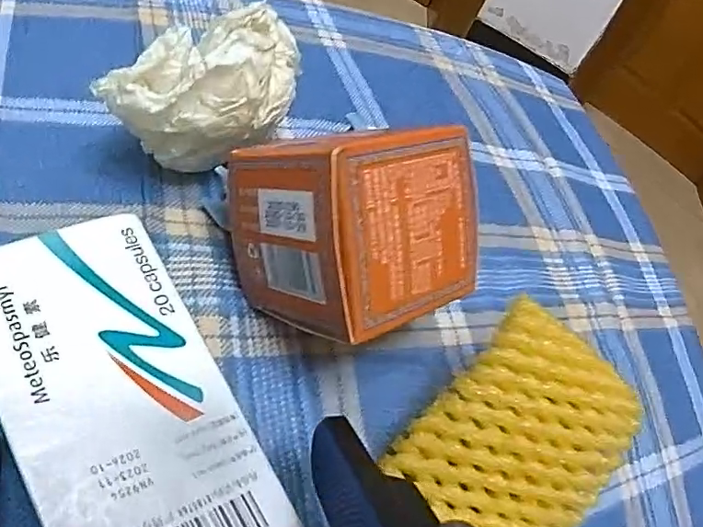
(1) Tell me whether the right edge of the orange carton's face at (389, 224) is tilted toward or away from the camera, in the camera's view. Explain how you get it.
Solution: Normal (right, down, forward): (0.63, 0.14, -0.76)
Result: away
